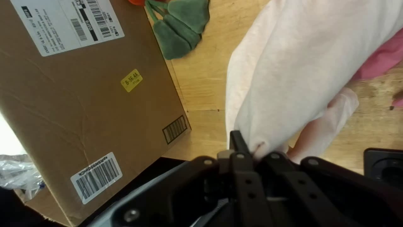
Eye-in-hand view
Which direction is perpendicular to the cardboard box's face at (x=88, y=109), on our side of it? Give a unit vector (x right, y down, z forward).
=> (0.79, -0.09, -0.60)
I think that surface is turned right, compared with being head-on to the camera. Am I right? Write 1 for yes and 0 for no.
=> 1
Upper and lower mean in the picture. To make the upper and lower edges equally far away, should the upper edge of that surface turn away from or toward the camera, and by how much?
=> turn it toward the camera by 6°
